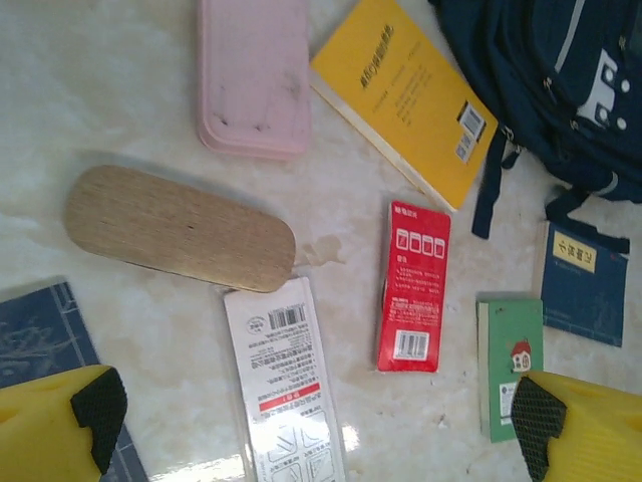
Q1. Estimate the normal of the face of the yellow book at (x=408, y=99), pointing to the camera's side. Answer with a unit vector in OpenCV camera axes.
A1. [0.47, -0.13, -0.87]

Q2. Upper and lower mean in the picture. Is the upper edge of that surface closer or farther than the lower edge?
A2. farther

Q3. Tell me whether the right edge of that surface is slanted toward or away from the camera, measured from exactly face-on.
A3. away

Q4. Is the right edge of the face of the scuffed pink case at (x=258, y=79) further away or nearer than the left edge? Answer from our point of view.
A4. further away

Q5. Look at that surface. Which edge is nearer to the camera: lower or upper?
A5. lower

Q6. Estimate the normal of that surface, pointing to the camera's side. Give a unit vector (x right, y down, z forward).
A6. [0.46, -0.11, -0.88]

